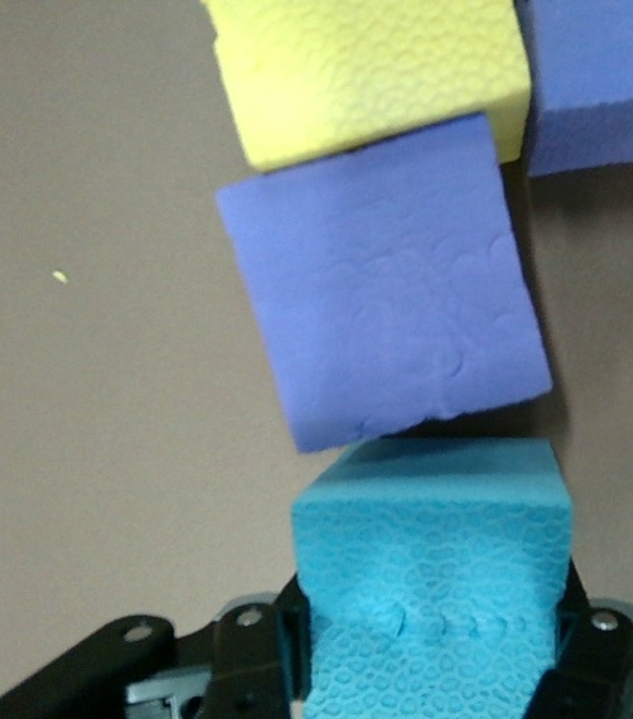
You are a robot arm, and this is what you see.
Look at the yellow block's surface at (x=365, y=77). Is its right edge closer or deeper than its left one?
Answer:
closer
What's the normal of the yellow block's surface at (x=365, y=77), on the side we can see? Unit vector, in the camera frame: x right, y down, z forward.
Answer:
[-0.29, 0.14, -0.95]
